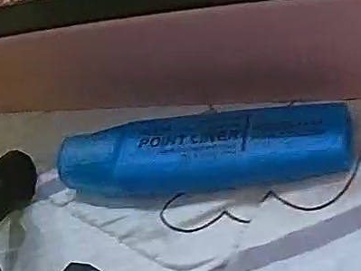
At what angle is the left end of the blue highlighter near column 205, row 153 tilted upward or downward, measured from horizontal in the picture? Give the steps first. Ends: left column 58, row 173; right column 354, row 133
Result: 8° downward
